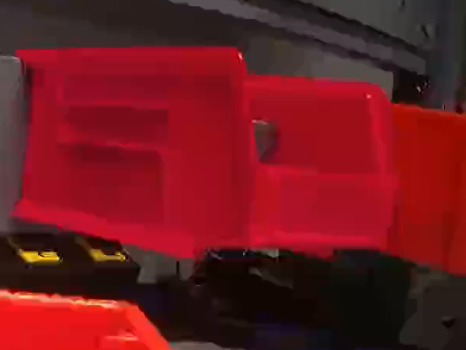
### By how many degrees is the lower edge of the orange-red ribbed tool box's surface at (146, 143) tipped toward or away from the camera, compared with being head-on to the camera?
0 deg

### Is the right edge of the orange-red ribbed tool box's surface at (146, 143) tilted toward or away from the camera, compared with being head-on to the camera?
toward the camera

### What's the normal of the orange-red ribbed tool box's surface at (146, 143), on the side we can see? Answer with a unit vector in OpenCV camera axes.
x=-0.64, y=0.01, z=-0.77

